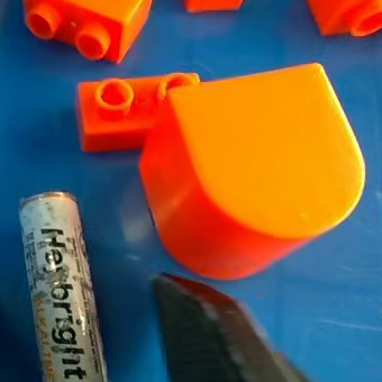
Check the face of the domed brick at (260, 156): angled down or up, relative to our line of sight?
up
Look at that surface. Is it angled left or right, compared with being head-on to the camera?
right
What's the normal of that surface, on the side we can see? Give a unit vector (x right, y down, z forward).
[0.31, -0.44, -0.84]
